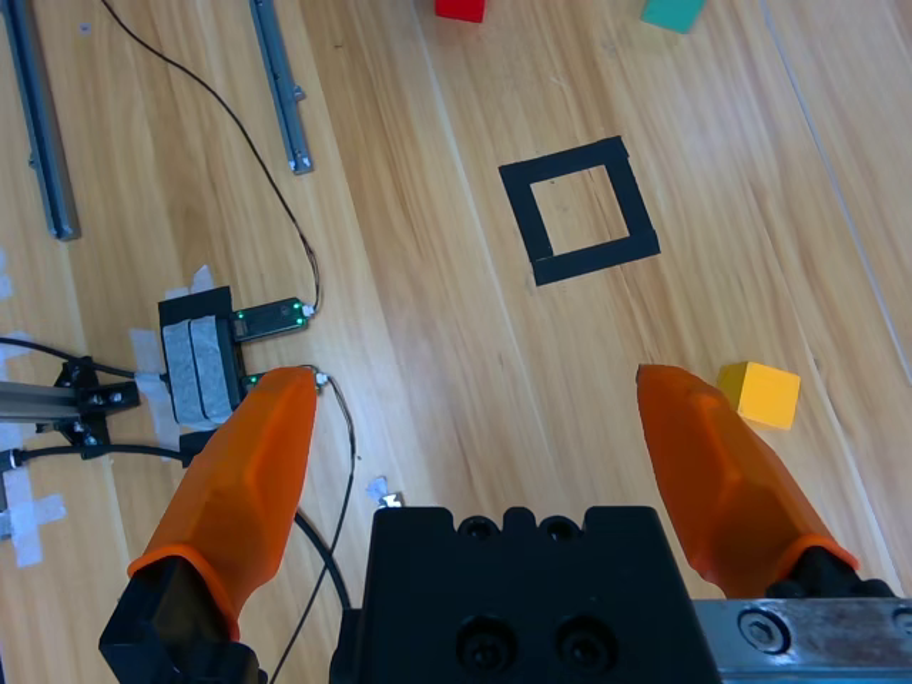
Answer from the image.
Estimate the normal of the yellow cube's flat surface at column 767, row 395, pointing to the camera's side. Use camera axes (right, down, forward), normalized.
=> x=-0.01, y=-0.15, z=-0.99
